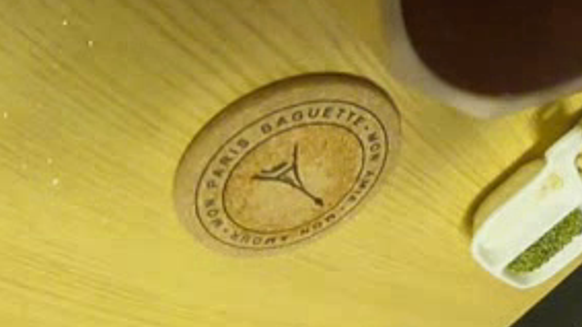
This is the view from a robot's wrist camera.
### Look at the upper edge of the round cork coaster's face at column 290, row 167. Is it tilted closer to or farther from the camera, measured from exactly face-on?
Closer.

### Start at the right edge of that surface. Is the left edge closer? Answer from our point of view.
Yes.

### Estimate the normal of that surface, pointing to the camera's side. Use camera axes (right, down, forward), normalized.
x=0.46, y=0.62, z=-0.63

